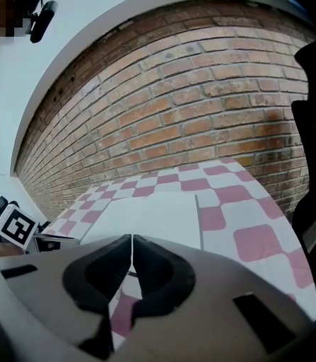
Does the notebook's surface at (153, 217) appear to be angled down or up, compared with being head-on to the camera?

up

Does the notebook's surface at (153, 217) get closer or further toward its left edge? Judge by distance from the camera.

further

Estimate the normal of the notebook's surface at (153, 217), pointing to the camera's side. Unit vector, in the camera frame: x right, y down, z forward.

[-0.26, -0.85, -0.45]

